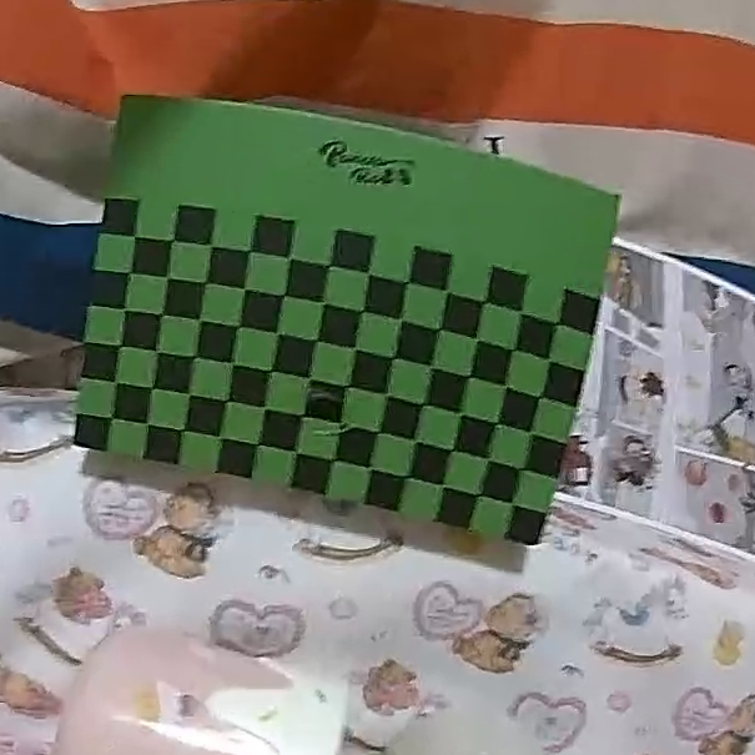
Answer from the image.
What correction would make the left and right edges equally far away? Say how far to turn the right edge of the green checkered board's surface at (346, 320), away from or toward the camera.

Turn it 1 deg toward the camera

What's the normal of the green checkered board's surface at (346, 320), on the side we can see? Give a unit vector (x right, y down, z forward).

(0.05, 0.10, -0.99)

